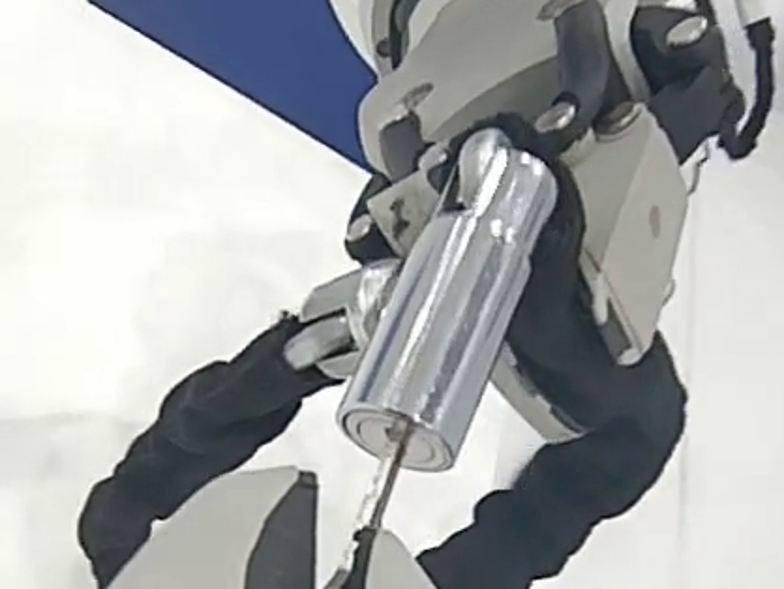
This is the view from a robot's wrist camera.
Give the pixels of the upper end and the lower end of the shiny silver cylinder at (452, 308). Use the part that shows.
(523, 142) and (386, 460)
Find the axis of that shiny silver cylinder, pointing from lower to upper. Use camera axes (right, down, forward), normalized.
(0.36, -0.76, 0.54)
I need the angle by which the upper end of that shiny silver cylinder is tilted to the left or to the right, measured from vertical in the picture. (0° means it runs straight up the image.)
23 degrees right
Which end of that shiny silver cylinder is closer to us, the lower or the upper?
lower
